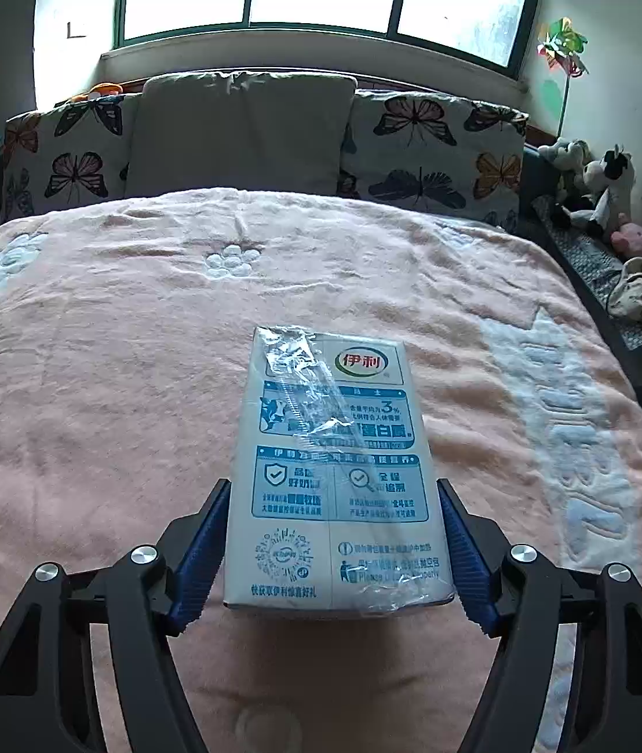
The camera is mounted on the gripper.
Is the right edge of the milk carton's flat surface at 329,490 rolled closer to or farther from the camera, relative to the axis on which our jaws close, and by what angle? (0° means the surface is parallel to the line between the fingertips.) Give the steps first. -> Normal (right, down, forward): [0.11, -0.63, -0.77]
Line between the fingertips: [1.00, 0.01, -0.01]
Result: 7 degrees farther
